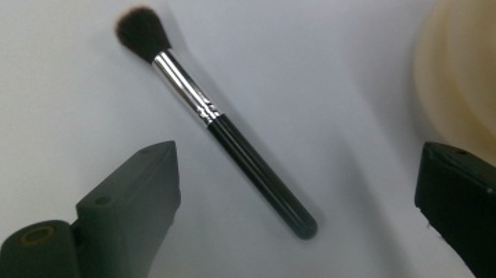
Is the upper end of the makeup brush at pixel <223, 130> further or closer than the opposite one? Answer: further
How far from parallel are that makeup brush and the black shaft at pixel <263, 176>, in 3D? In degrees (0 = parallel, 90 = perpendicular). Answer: 1°
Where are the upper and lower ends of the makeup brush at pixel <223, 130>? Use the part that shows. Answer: <124, 14> and <313, 235>
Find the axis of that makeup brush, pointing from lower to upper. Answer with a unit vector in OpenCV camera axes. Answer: x=-0.64, y=-0.75, z=0.17
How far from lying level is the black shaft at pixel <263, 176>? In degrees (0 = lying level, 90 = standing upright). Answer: 1°
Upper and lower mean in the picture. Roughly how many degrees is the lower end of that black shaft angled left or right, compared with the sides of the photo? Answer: right by 40°
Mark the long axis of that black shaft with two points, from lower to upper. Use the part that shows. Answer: <312, 236> and <215, 119>
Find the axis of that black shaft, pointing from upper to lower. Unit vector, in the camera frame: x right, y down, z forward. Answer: x=0.64, y=0.76, z=-0.15
